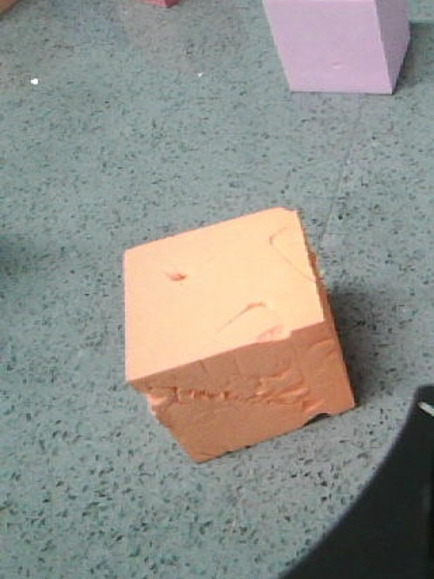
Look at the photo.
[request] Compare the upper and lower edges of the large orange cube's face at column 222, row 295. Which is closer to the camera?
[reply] the lower edge
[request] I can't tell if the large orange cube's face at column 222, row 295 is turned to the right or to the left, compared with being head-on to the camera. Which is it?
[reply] to the left
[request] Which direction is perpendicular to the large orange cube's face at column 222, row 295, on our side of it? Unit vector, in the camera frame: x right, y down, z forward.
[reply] x=-0.30, y=-0.62, z=-0.72
